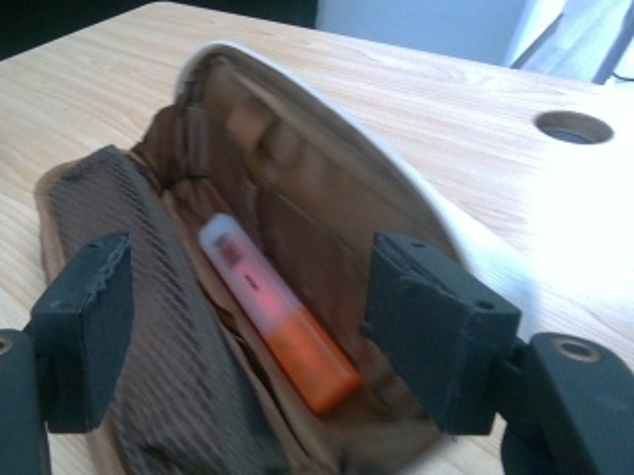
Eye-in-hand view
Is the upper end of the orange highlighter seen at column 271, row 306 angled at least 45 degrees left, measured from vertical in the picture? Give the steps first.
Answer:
Ends: upper column 207, row 221; lower column 341, row 400
Result: Nope.
